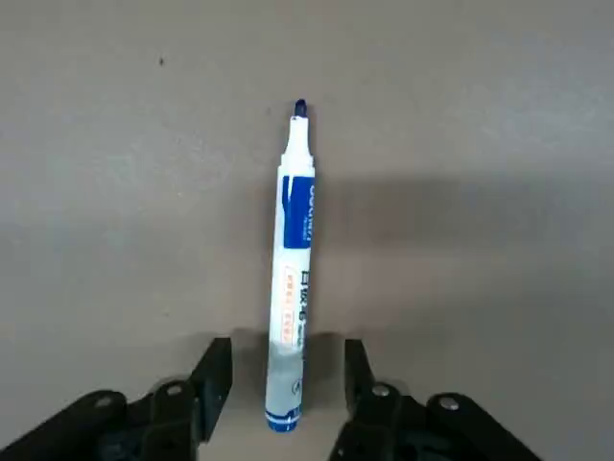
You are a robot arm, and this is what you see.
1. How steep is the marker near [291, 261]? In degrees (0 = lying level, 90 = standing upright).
0 degrees
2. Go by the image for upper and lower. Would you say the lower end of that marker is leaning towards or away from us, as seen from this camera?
away
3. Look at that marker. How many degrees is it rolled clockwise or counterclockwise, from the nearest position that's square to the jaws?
3 degrees CW
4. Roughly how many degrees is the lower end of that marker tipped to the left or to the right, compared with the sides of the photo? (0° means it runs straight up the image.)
3 degrees left
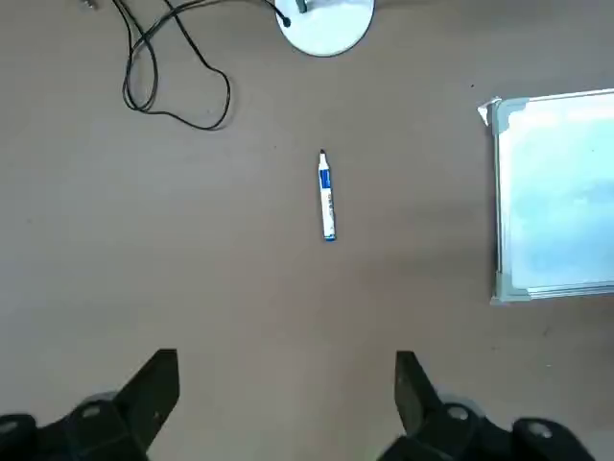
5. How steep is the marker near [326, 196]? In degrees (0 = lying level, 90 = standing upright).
1 degree
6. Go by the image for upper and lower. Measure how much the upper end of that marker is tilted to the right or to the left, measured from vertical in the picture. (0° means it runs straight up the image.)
5 degrees left
